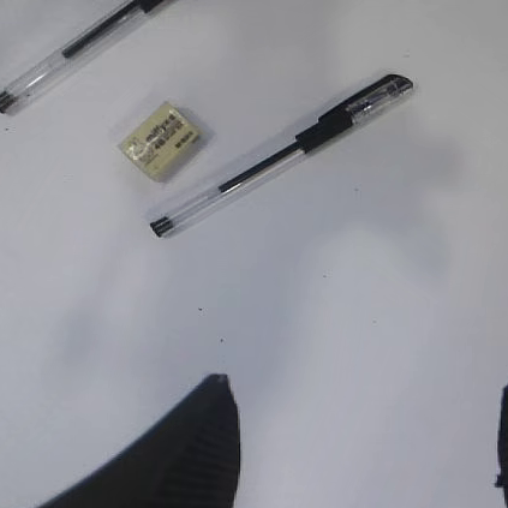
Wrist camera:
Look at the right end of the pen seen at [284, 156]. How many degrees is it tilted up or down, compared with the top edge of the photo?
up by 32°
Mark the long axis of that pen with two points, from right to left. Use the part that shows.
[410, 78] and [156, 234]
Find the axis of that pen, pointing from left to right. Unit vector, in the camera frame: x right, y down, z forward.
[0.84, -0.54, -0.02]
